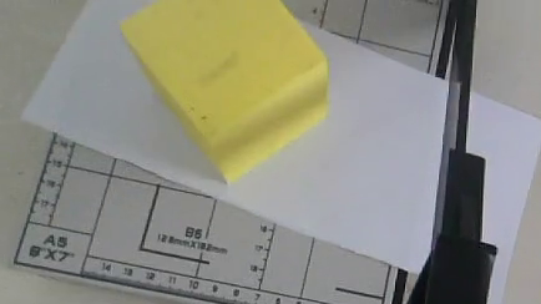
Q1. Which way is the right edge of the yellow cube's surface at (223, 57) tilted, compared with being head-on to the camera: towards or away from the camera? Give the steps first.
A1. Normal (right, down, forward): x=-0.08, y=-0.35, z=-0.93
Result: towards the camera

